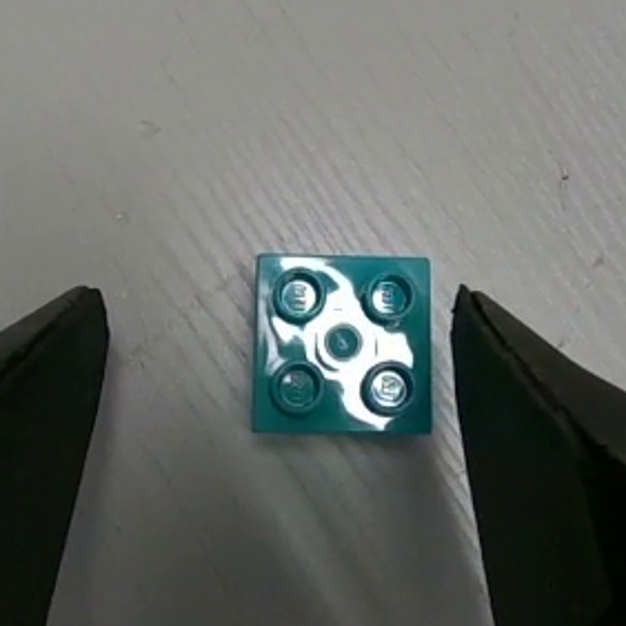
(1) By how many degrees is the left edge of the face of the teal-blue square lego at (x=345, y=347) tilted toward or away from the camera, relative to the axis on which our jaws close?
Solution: 5 degrees toward the camera
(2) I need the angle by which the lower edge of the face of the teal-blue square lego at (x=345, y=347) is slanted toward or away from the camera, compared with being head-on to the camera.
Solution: 2 degrees toward the camera
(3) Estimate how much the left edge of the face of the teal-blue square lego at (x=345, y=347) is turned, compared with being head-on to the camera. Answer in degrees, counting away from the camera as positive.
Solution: -7
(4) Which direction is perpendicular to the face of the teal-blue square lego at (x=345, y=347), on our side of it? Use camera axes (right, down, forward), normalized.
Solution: (0.09, -0.07, -0.99)
